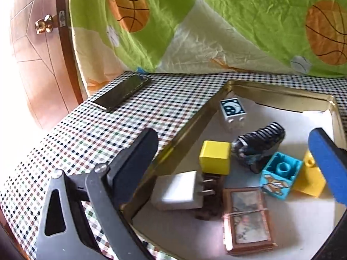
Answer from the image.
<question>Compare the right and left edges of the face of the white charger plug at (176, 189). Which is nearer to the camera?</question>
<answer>the right edge</answer>
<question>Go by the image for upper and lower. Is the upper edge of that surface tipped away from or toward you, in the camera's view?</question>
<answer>away from me</answer>
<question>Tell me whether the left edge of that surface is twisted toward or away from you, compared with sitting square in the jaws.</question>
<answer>away from me</answer>
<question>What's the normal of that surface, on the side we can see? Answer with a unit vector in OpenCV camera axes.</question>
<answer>x=-0.47, y=-0.68, z=-0.57</answer>
